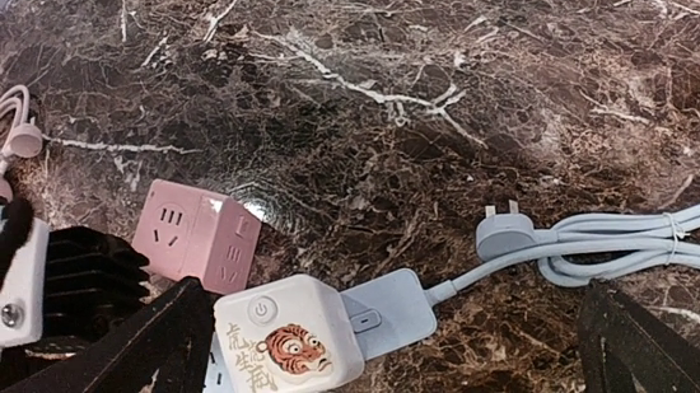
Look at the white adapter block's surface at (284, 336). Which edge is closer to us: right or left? right
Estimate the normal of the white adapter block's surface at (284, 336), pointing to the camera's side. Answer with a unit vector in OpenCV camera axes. x=-0.18, y=-0.33, z=-0.93
